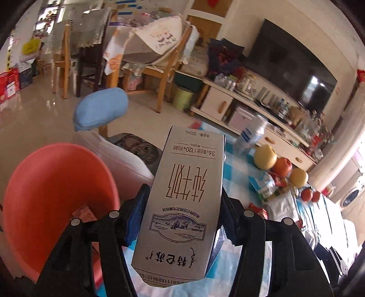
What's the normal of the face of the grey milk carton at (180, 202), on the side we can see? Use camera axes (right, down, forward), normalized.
[-0.02, -0.58, -0.82]

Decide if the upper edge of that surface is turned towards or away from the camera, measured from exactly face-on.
Away.

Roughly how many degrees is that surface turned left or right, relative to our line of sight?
2° left.

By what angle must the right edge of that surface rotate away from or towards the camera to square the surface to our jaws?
Turn it 2° away from the camera.

